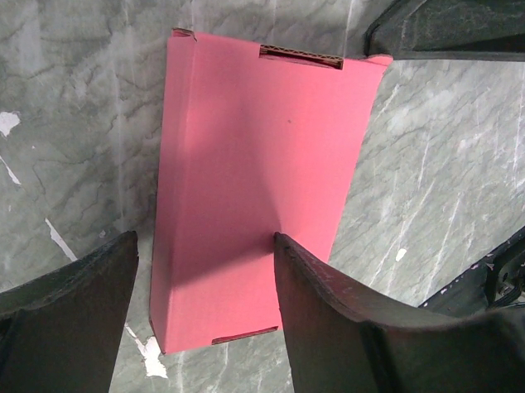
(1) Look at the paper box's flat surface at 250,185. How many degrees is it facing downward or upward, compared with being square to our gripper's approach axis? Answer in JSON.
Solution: {"direction": "up", "degrees": 25}
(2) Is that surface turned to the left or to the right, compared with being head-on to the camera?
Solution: Right.
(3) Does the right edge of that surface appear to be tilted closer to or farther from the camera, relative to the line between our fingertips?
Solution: Farther.
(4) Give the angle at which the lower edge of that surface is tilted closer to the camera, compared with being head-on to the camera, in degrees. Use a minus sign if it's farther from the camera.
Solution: -25
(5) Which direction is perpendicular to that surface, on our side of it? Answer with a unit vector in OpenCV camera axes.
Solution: (0.46, 0.41, -0.79)
